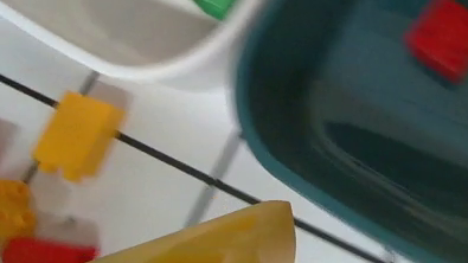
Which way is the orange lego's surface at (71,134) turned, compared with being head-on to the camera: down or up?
up
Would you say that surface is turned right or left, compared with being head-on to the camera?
left
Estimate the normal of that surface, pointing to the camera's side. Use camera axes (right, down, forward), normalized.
(-0.36, -0.21, -0.91)
